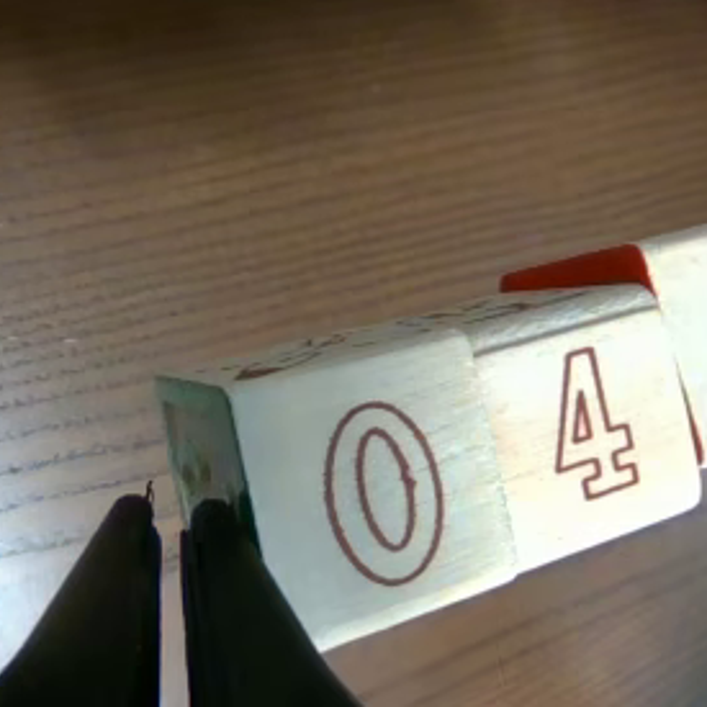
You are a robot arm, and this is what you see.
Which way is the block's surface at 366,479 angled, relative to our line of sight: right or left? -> Right
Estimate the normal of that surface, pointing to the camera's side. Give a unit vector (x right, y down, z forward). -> (0.51, -0.14, -0.85)
